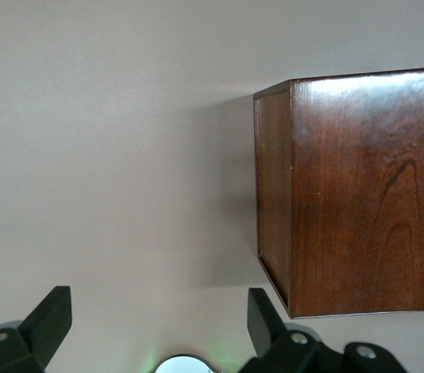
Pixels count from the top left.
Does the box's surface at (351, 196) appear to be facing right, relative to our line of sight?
yes
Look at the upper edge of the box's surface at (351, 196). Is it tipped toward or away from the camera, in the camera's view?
toward
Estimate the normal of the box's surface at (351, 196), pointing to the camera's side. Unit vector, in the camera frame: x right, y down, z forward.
[0.09, 0.20, -0.97]
